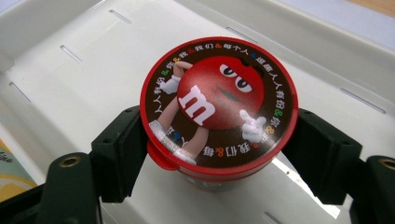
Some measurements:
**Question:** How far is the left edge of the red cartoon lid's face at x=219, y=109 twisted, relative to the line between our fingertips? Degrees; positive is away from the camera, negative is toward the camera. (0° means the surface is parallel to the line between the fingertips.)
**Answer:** 3

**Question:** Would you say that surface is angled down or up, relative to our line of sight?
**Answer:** Up

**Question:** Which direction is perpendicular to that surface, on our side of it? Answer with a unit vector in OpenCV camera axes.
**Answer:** (-0.05, -0.41, -0.91)

